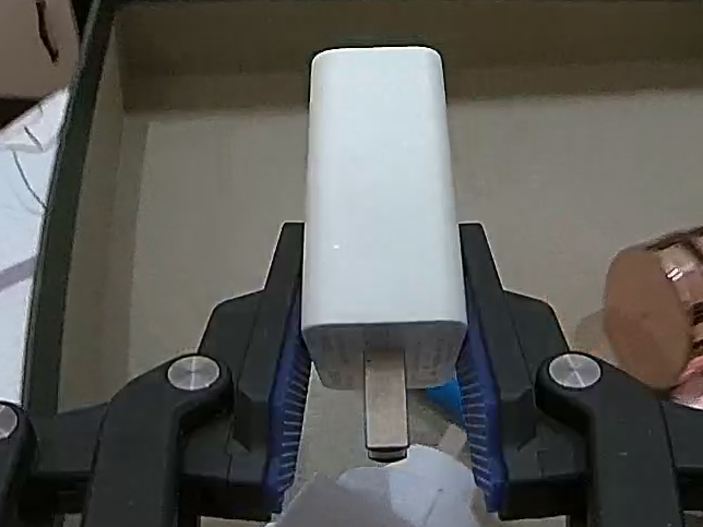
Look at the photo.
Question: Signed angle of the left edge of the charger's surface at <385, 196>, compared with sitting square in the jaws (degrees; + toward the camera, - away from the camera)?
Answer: -1

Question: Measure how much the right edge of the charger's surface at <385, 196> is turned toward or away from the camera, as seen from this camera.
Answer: 0 degrees.

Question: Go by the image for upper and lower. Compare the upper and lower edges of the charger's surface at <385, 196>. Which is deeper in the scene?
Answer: The upper edge.

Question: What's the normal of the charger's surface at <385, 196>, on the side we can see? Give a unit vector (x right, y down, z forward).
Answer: [-0.04, -0.39, -0.92]

